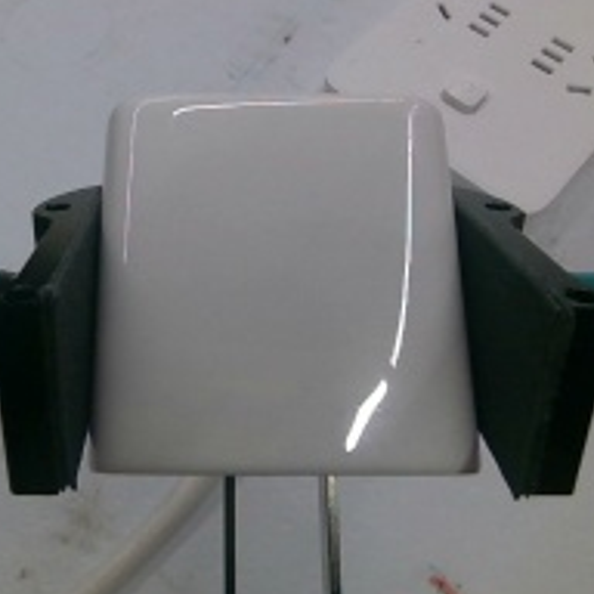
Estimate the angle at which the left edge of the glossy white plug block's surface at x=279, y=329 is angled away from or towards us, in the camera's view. Towards us by 3°.
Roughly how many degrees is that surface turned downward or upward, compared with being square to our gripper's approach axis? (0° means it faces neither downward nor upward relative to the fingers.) Upward by 29°.
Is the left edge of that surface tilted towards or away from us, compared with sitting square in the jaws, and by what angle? Away from us by 3°.
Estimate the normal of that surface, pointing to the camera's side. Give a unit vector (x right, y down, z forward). (0.07, -0.10, -0.99)
